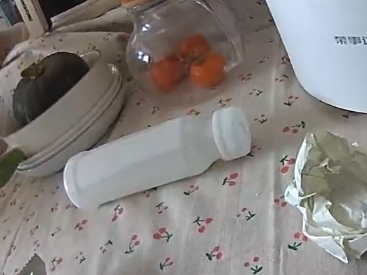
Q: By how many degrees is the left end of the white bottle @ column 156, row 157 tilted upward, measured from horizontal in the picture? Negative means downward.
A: -19
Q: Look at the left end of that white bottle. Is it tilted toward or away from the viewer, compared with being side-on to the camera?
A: Away from the viewer
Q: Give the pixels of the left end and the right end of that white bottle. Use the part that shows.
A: column 66, row 192 and column 249, row 127
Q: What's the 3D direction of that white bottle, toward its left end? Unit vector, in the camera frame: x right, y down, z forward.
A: x=-0.88, y=0.27, z=0.40
